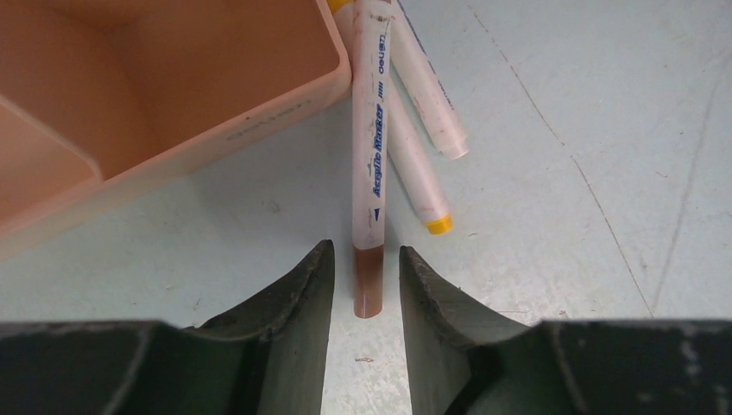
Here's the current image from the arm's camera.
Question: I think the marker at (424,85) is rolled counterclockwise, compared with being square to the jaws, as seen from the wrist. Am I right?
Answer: yes

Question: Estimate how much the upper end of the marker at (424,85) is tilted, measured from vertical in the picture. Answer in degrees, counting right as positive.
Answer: -25

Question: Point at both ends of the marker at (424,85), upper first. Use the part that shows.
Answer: (387,6) and (457,158)

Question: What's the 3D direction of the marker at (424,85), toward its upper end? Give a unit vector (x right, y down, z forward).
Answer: [-0.43, -0.90, -0.07]

